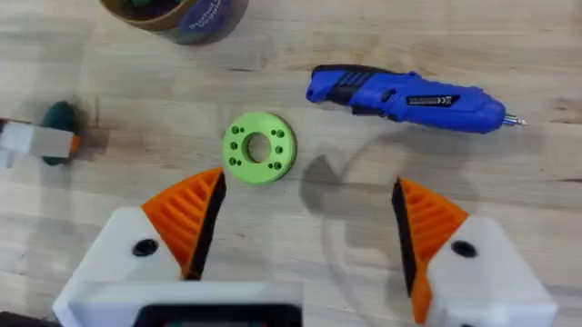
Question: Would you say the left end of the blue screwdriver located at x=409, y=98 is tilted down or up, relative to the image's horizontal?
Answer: Up

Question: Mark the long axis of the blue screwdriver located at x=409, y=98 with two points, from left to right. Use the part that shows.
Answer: x=309, y=79 and x=526, y=122

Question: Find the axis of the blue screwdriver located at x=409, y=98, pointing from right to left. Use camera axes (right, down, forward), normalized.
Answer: x=-0.93, y=-0.26, z=0.28

